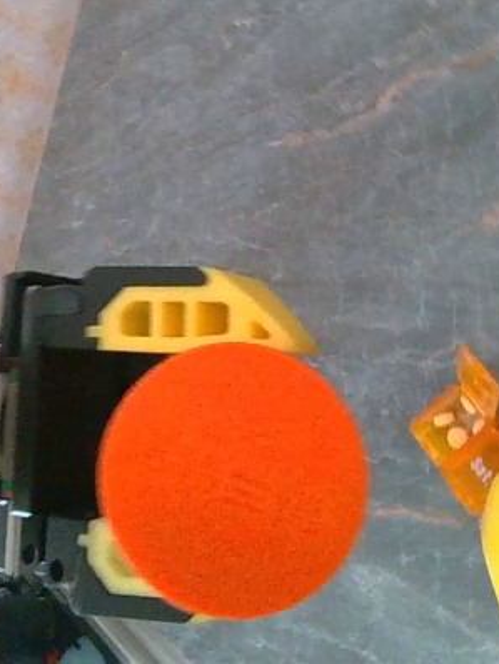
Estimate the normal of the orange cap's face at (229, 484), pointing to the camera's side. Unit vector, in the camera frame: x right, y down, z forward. (0.05, -0.06, -1.00)
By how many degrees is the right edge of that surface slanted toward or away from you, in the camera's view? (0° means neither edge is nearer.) 1° away.
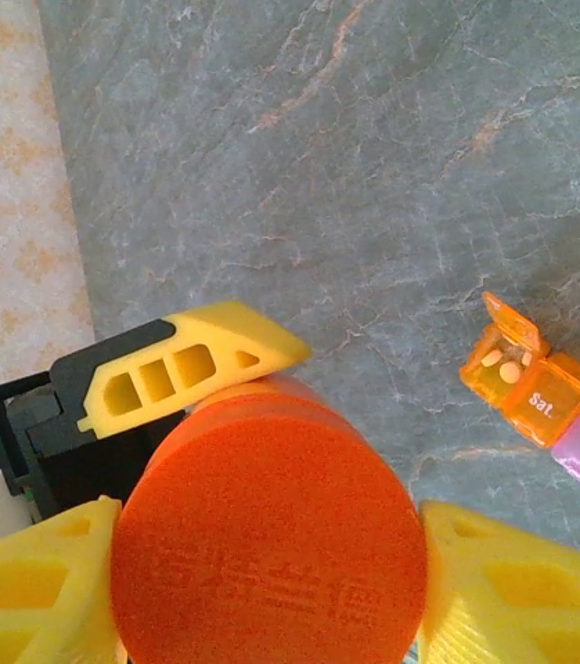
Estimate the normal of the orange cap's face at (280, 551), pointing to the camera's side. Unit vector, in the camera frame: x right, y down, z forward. (0.07, -0.01, -1.00)
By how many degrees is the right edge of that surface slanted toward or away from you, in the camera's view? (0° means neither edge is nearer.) 3° away.
